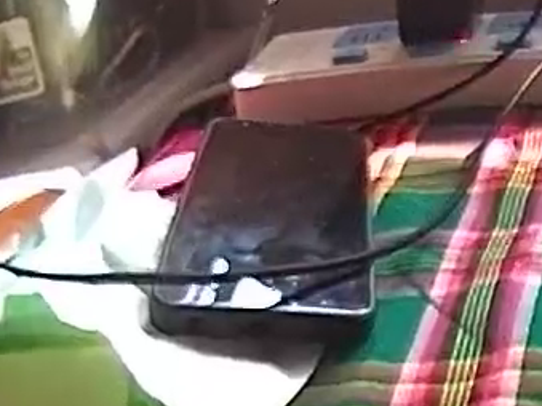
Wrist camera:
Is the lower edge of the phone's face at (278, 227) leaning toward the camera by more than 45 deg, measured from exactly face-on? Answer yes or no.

Yes

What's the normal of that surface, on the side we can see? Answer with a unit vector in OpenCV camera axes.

(0.10, -0.90, -0.42)

